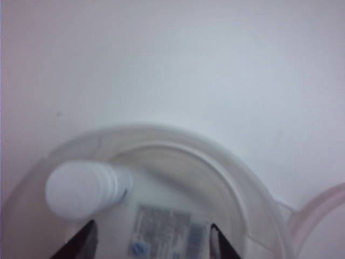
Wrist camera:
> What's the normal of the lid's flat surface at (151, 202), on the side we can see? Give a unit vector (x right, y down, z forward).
[-0.10, -0.10, -0.99]
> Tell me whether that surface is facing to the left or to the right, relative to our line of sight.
left
